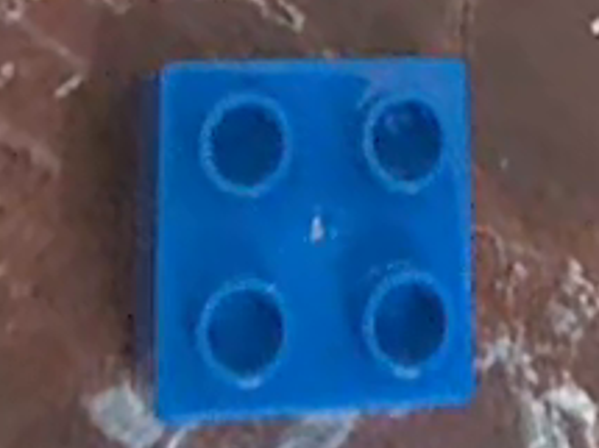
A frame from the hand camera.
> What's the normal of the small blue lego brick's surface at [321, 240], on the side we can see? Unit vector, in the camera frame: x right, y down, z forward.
[0.22, 0.02, -0.98]
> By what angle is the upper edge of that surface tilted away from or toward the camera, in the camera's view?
Toward by 1°
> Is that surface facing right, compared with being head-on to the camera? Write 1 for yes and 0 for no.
1
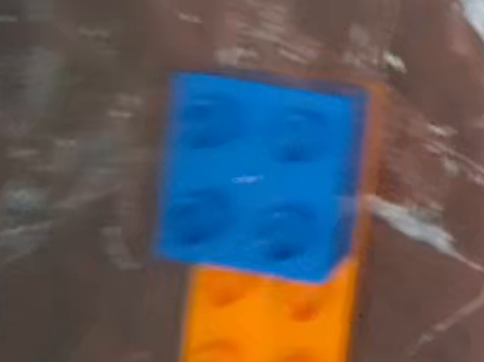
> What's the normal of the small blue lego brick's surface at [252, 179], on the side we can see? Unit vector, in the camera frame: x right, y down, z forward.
[-0.34, 0.17, -0.93]
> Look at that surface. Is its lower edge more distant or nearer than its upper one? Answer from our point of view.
More distant
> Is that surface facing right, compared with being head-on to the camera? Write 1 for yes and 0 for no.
0
